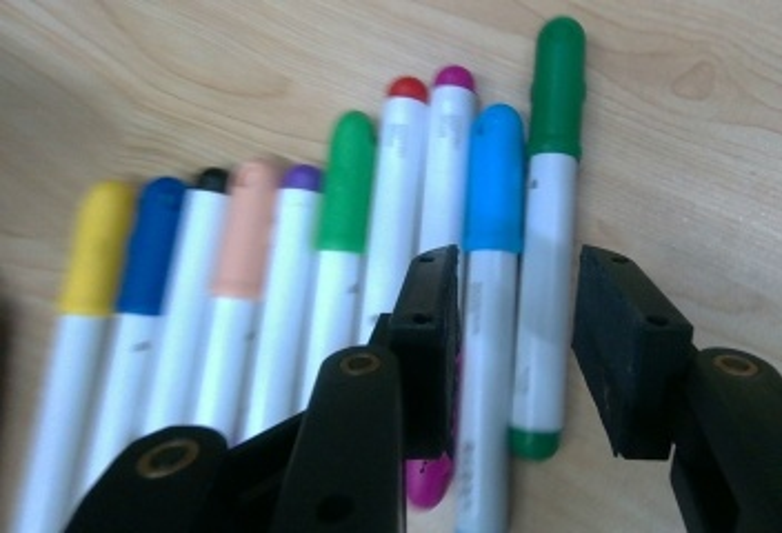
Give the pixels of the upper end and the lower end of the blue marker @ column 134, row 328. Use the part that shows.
column 167, row 177 and column 96, row 499
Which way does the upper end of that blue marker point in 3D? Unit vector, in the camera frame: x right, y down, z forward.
x=0.17, y=-0.98, z=0.06
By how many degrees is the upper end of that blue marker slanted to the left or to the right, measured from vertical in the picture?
Right by 12°.
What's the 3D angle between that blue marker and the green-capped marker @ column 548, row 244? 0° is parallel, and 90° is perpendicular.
5°.
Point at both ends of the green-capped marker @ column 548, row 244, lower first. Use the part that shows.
column 534, row 459 and column 562, row 18
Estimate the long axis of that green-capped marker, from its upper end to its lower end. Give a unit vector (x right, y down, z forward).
x=-0.09, y=0.99, z=-0.08
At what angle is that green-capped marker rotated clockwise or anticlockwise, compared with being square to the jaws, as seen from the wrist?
Clockwise by 5°.
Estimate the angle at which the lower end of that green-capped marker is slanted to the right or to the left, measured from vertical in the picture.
Left by 4°.
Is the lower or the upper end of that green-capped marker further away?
Upper.
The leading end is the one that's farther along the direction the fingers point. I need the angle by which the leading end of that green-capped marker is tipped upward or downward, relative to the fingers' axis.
Up by 66°.
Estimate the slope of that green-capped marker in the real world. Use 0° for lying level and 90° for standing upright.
2°.
